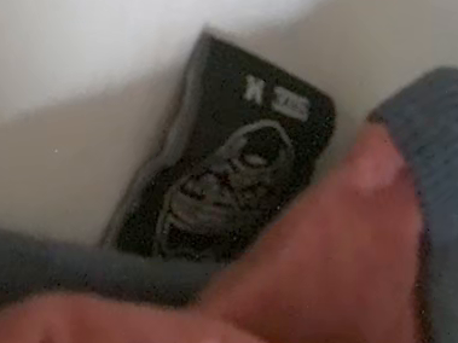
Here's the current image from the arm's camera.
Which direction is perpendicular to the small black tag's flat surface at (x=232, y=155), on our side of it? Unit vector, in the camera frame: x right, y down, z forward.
x=0.65, y=0.38, z=-0.66
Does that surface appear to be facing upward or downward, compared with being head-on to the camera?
downward
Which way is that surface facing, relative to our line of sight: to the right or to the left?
to the right
